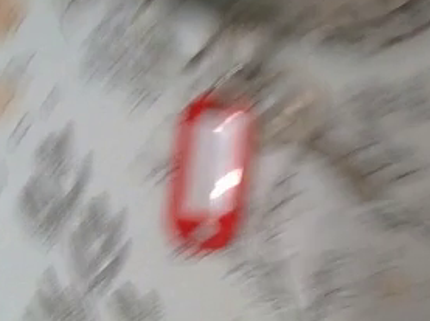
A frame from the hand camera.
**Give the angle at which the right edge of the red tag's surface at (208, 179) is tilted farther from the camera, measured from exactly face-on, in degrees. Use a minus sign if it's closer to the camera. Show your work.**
Normal (right, down, forward): (0.00, -0.07, -1.00)
Result: 0

